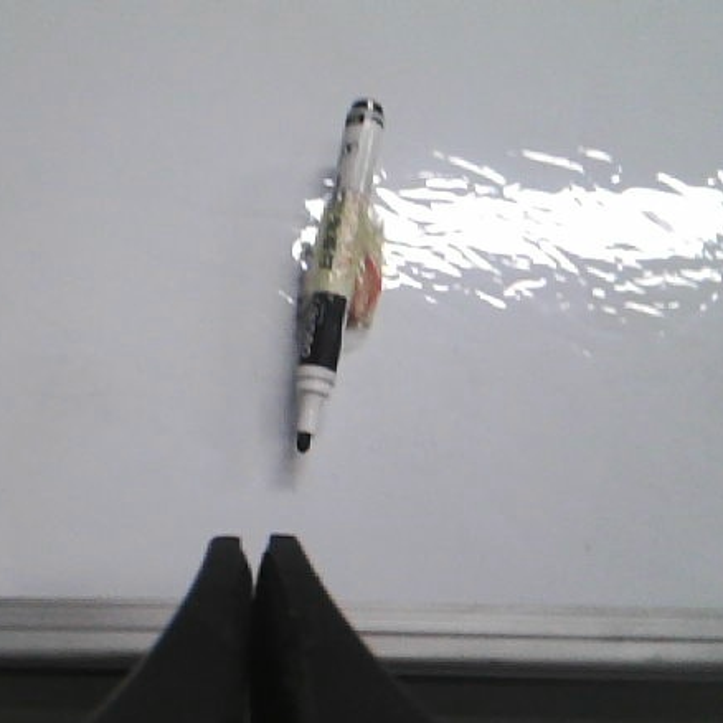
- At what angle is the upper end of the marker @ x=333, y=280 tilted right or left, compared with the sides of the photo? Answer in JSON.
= {"direction": "right", "degrees": 12}
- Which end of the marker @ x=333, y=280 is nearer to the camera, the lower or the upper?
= The lower end.
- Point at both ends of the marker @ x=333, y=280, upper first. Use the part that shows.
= x=371, y=99 and x=297, y=450
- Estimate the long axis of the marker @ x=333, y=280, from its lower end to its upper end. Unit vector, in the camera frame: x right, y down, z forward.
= (0.18, -0.94, 0.28)
